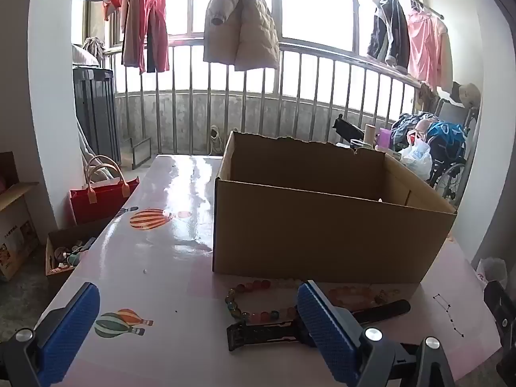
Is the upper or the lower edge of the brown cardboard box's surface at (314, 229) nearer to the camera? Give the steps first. Normal (right, down, forward): x=0.01, y=0.48, z=-0.88
Result: upper
